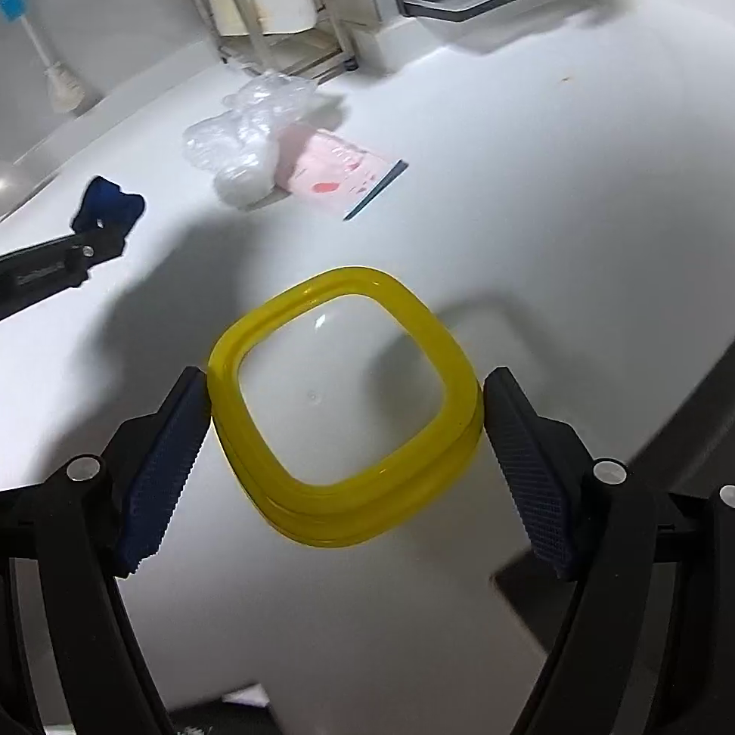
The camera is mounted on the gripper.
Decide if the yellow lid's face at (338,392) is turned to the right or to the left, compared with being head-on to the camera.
left
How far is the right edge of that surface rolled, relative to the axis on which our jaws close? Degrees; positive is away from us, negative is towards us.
-17
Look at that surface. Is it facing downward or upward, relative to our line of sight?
up
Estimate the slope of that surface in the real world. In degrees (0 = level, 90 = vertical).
0 degrees
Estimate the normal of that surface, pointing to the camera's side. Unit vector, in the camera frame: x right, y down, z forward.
x=-0.26, y=-0.47, z=-0.85
